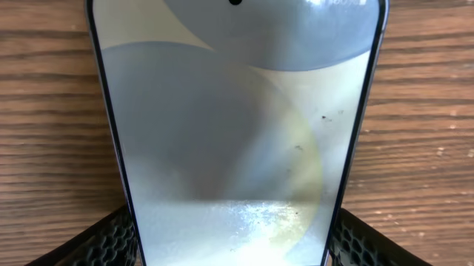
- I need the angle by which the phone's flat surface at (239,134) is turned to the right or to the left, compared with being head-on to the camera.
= Left by 2°.
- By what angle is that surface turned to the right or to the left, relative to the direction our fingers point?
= Left by 2°.
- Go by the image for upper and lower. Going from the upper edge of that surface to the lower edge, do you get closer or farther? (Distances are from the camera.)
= Farther.
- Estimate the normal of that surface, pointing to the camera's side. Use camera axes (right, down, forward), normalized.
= (-0.04, 0.41, -0.91)
